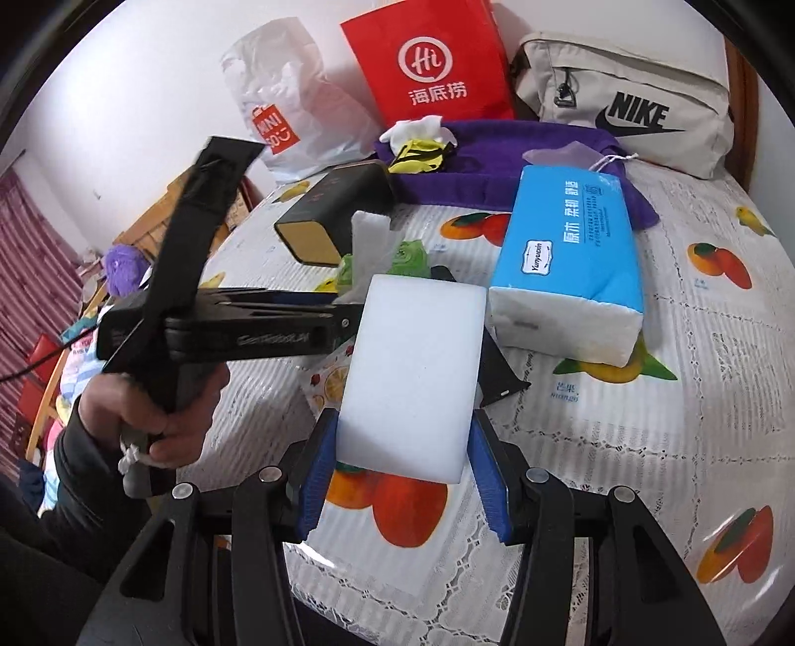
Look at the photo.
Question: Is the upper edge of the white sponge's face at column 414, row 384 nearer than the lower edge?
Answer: nope

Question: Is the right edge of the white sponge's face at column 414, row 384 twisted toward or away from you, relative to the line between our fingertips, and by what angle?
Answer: toward by 7 deg

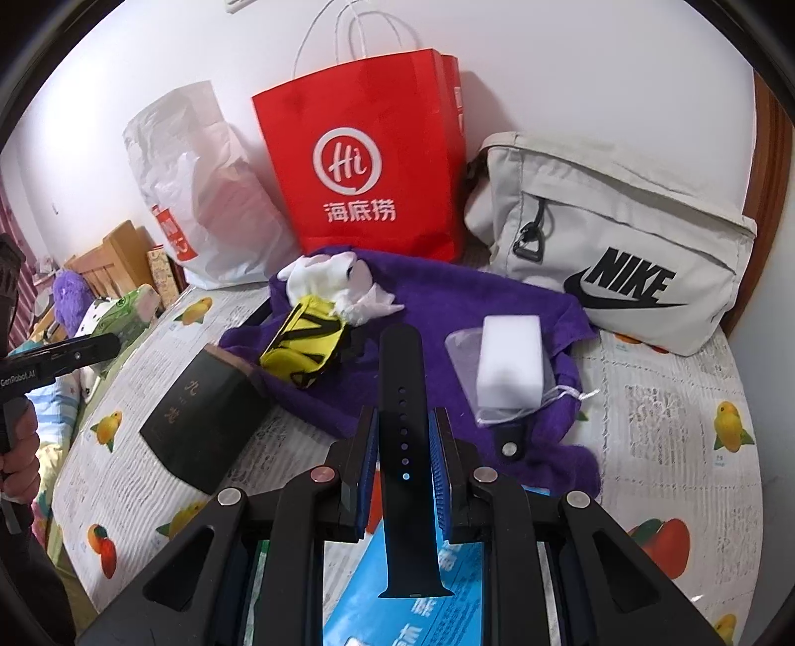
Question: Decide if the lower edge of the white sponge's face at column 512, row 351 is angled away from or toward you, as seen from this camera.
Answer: toward

